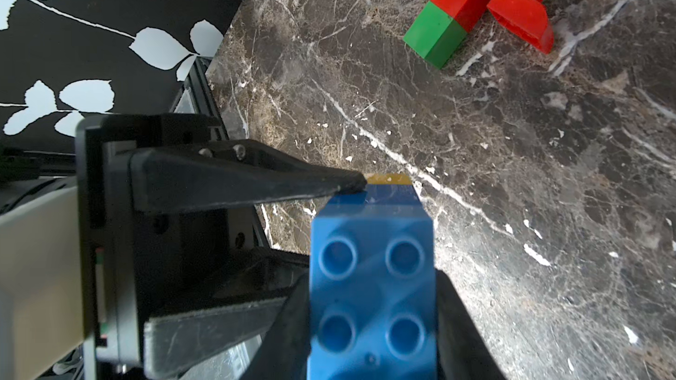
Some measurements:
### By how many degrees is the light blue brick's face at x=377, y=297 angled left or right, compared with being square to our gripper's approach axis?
Left by 1 degree

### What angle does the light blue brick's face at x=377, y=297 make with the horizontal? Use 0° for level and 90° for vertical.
37 degrees

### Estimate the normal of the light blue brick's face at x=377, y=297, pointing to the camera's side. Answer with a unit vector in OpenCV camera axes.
x=-0.11, y=0.07, z=-0.99

